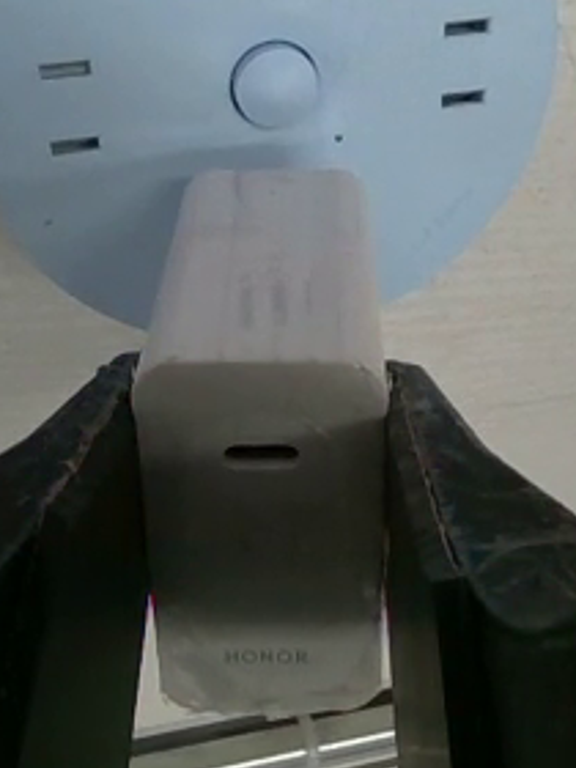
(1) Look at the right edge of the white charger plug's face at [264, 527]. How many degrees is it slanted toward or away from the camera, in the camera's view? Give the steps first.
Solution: Normal (right, down, forward): x=-0.05, y=0.47, z=-0.88
Result: toward by 5°
